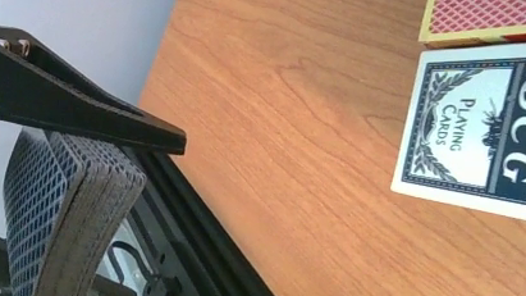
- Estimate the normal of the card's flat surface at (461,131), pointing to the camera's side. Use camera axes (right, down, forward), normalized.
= x=-0.78, y=-0.16, z=-0.61
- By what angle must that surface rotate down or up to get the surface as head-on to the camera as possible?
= Turn it 12° down.
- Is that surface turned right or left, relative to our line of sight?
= Left.
